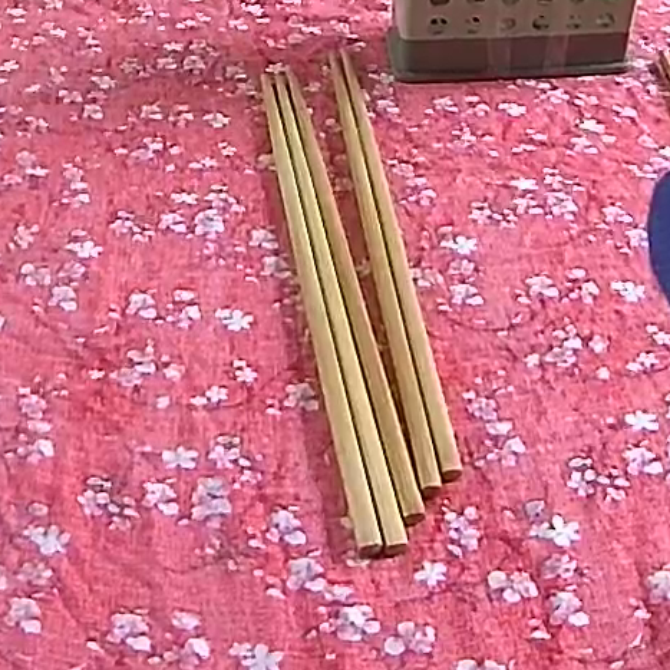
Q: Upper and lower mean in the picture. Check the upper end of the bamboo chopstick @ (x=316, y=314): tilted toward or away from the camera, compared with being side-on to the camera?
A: away
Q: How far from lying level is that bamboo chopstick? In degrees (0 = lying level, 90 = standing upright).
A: 0 degrees
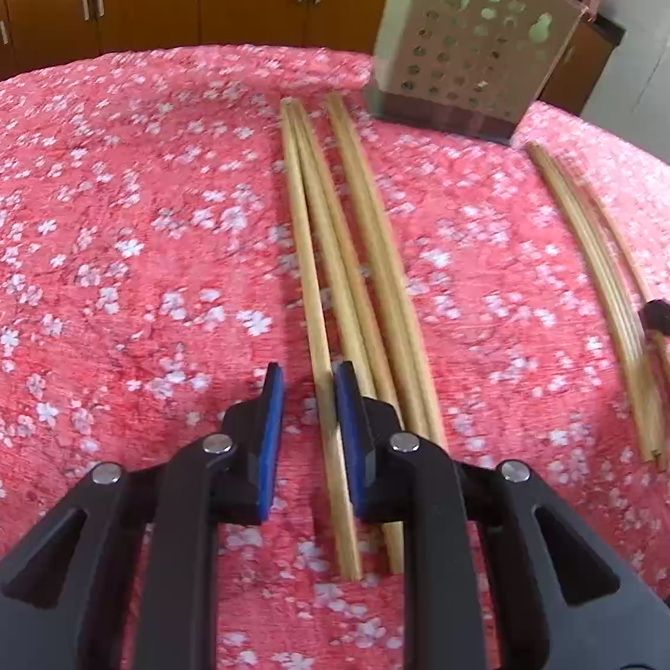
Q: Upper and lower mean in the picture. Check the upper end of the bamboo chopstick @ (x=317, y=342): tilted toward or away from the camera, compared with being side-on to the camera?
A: away
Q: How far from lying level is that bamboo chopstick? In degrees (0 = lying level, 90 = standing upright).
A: 0 degrees
